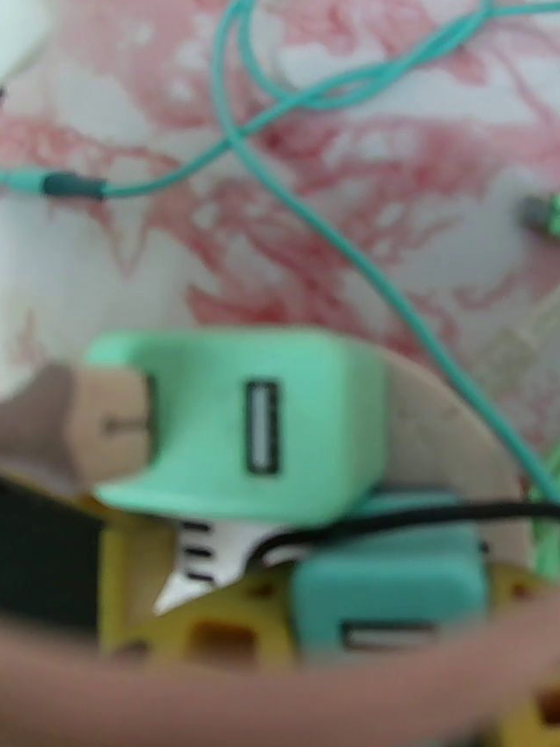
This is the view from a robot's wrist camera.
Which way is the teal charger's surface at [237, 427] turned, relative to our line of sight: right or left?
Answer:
left
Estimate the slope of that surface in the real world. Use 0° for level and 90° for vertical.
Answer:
5°
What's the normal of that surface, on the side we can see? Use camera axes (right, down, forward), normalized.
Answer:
[-0.30, -0.07, -0.95]
